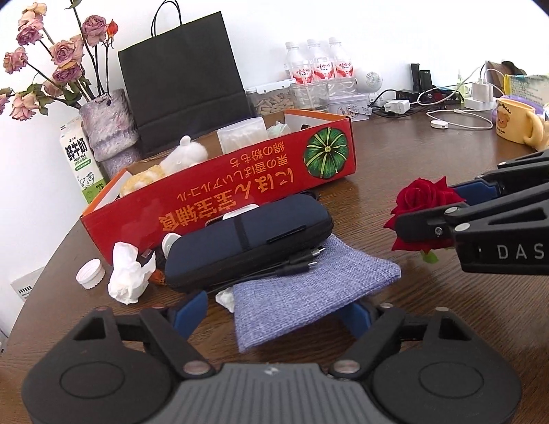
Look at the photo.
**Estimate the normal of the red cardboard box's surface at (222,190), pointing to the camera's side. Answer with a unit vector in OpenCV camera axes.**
(0.31, 0.43, -0.85)

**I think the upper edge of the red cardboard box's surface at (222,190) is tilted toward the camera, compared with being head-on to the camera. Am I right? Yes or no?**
yes

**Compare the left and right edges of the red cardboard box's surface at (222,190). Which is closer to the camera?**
left

